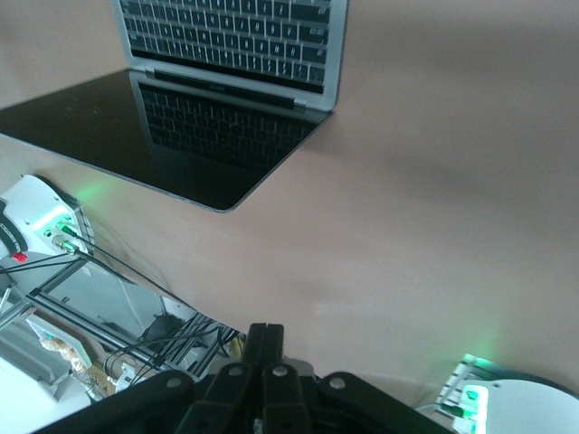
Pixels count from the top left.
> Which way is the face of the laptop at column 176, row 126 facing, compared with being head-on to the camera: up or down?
up
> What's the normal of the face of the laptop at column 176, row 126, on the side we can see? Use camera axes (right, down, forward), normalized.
(0.05, -0.78, -0.62)
